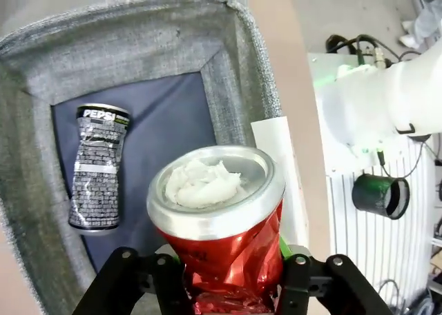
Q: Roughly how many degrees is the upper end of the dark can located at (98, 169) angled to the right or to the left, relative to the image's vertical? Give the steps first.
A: Ends: upper (107, 104); lower (93, 235)
Result: To the right by 6°
